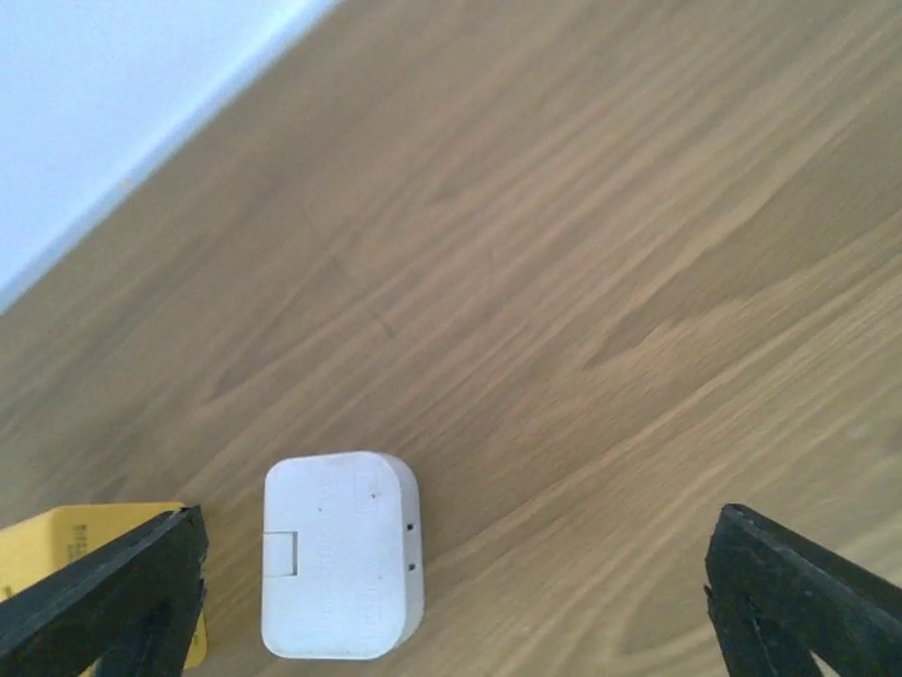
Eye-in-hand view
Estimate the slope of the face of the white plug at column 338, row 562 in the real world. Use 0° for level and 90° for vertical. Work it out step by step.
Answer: Normal (right, down, forward): (-0.31, -0.27, -0.91)
Up: (-0.31, -0.25, -0.92)
Result: 1 deg
